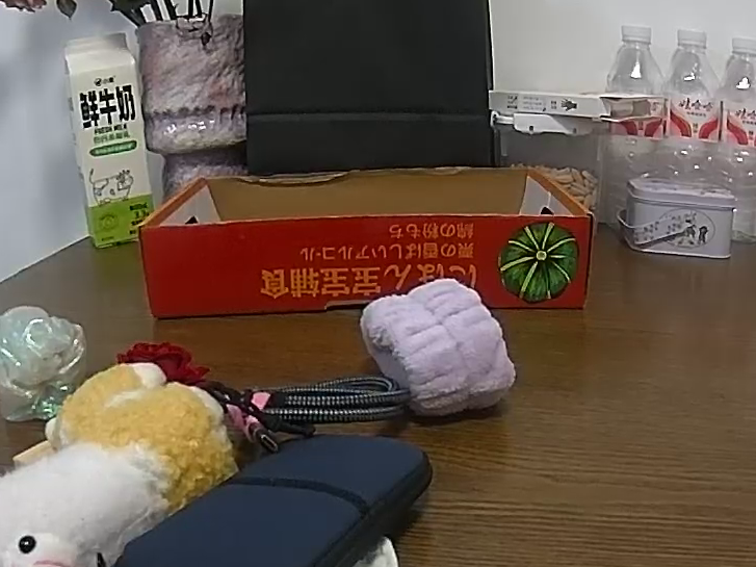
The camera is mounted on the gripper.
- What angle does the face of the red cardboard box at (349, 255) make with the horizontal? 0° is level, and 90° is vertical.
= 87 degrees
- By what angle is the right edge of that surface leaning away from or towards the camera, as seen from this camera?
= 2 degrees towards the camera
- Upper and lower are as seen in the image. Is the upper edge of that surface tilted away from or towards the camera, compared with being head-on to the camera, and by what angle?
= 18 degrees towards the camera
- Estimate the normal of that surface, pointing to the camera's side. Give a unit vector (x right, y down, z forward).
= (0.01, 0.34, -0.94)
